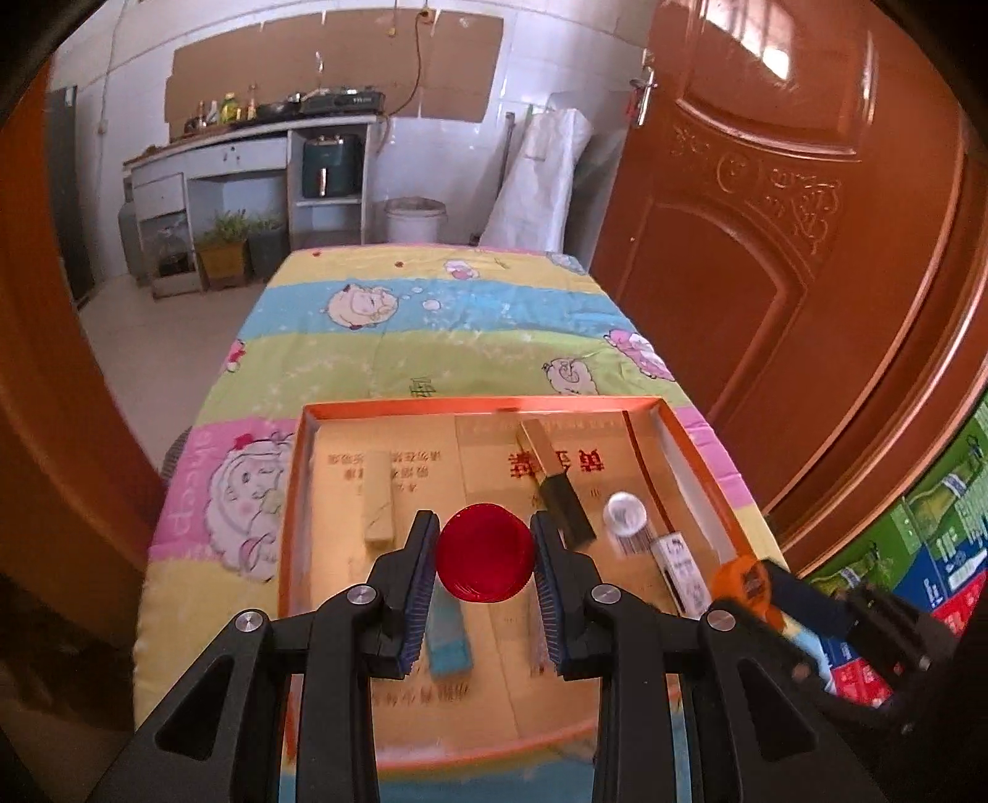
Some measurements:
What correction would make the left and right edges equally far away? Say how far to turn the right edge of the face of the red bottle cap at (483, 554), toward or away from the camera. turn it away from the camera by 3 degrees
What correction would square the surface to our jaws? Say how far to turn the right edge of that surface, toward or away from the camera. turn it away from the camera by 3 degrees
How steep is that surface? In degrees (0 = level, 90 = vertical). 27 degrees
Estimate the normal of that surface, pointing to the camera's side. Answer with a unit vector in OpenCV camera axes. [-0.02, -0.39, -0.92]
